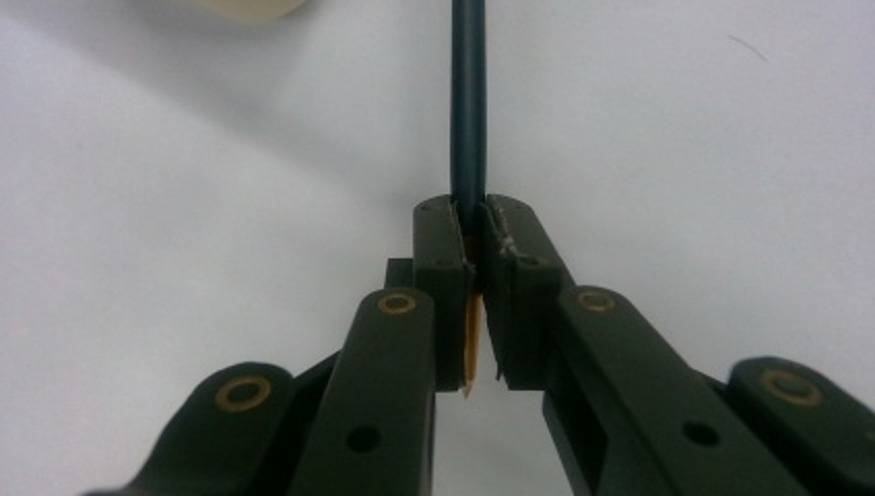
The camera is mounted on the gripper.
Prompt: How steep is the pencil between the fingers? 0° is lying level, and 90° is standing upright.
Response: 2°.

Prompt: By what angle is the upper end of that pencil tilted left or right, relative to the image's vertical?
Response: 0°.

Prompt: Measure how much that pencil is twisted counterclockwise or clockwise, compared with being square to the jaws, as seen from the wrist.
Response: Counterclockwise by 1°.

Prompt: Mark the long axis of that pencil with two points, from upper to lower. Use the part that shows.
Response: (470, 0) and (470, 234)

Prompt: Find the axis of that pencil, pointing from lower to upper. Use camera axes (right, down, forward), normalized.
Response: [-0.01, -0.99, -0.16]

